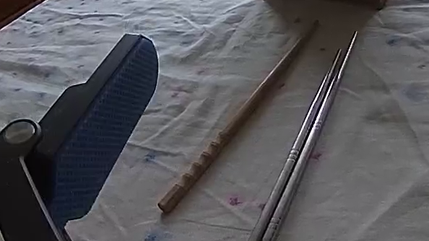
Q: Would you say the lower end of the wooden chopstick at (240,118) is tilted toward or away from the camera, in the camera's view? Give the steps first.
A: Ends: lower (160,211); upper (318,21)
Axis, upper to lower (right, down, forward): x=-0.54, y=0.61, z=-0.58
Result: Toward
